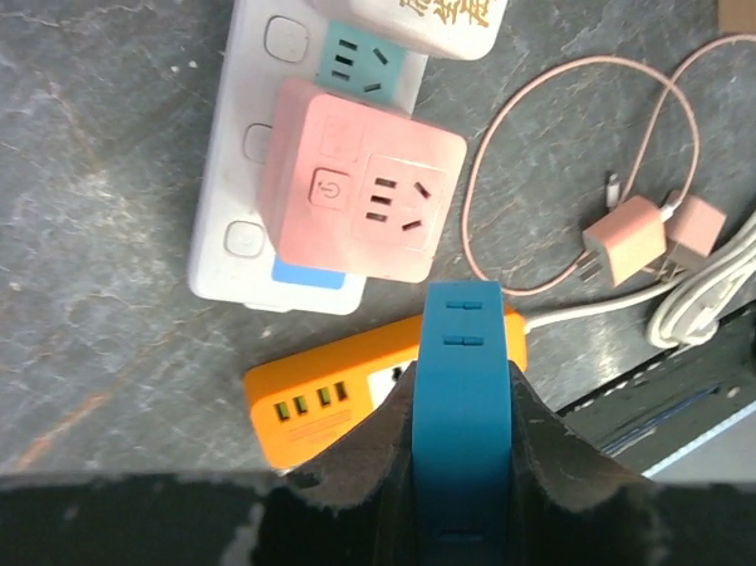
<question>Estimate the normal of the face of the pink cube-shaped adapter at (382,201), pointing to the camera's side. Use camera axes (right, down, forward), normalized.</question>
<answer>[0.30, 0.38, -0.87]</answer>
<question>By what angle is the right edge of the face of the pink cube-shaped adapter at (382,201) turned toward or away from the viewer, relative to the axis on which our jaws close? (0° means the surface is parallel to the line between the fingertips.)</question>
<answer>26° away</answer>
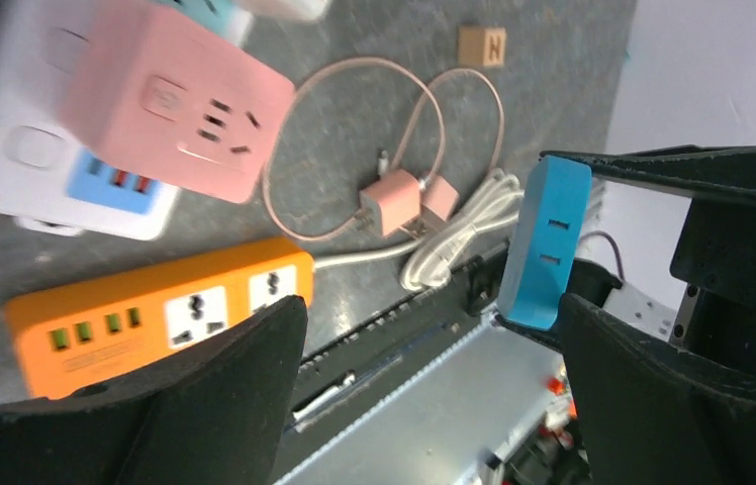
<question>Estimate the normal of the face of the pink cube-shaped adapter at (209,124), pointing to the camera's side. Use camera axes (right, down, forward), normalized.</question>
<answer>[0.66, 0.37, -0.65]</answer>
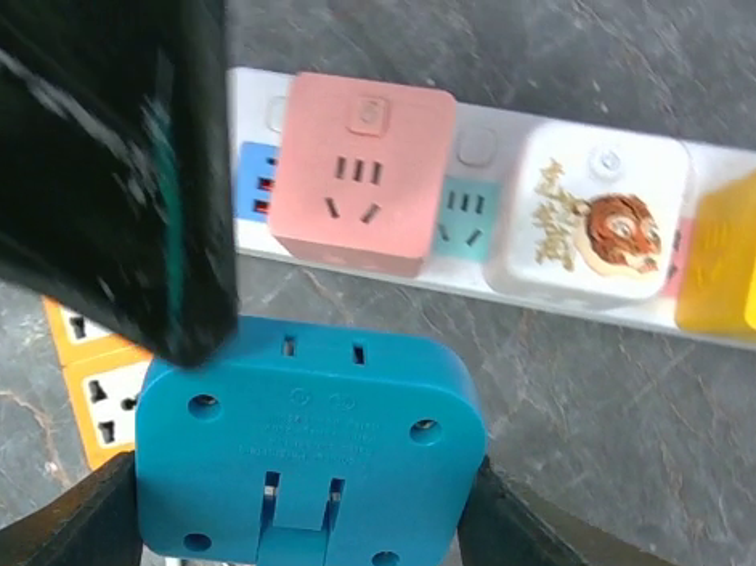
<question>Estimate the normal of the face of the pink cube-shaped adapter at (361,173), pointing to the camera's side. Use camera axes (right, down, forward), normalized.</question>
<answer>[-0.01, -0.09, -1.00]</answer>
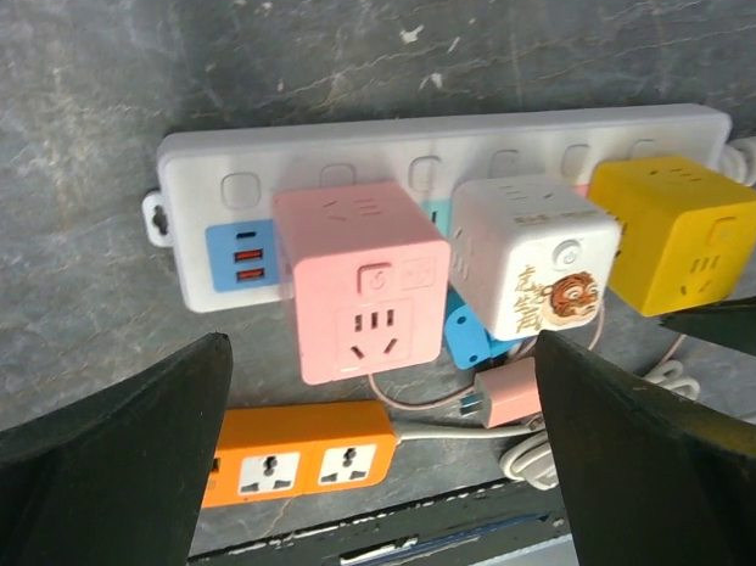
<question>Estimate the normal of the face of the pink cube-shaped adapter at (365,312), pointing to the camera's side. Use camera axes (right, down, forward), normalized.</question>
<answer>[0.31, 0.50, -0.81]</answer>
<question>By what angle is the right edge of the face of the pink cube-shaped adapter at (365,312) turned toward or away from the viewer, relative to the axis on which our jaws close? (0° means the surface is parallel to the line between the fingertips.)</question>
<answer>19° away</answer>
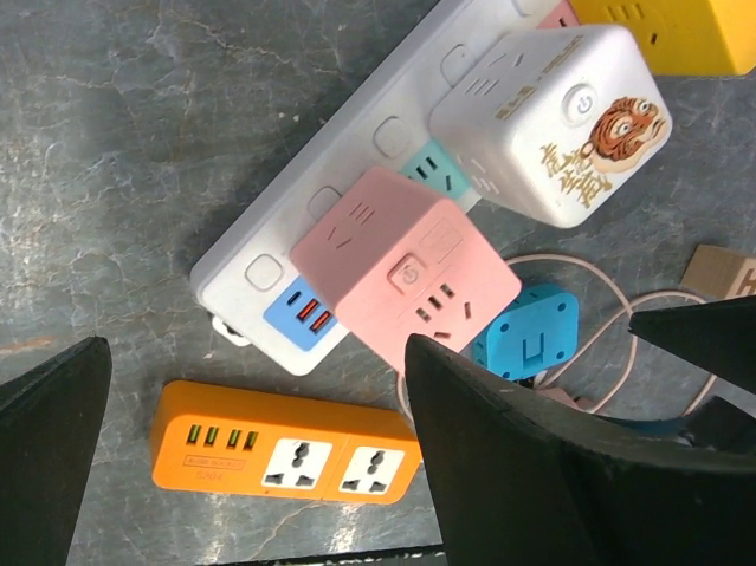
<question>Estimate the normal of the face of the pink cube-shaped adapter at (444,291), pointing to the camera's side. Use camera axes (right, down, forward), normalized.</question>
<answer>[0.43, 0.39, -0.81]</answer>
